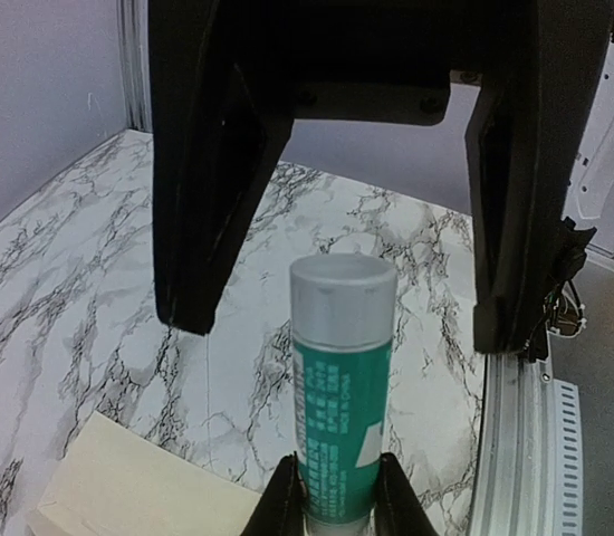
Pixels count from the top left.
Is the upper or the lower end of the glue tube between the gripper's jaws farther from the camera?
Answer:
lower
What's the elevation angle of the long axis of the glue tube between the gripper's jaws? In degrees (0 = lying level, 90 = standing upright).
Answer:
60°
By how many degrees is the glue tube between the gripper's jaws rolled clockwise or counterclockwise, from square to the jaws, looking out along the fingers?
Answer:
clockwise by 1°
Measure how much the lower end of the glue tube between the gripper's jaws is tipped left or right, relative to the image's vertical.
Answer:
left by 1°
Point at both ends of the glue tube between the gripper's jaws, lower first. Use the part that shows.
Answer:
x=338, y=534 and x=342, y=253
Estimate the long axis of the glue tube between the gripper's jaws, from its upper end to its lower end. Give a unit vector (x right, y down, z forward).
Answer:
x=0.02, y=0.96, z=0.27
